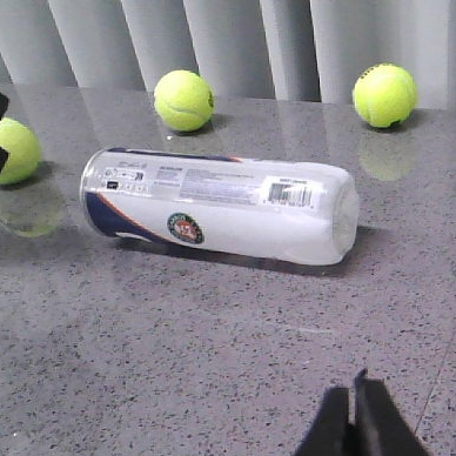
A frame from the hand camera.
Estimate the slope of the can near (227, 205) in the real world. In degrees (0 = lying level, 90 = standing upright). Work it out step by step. Ends: right (358, 220); left (80, 188)
Axis, left to right (right, down, forward): [0.92, 0.11, -0.37]
Up: [-0.21, -0.85, -0.48]
Result: 6°
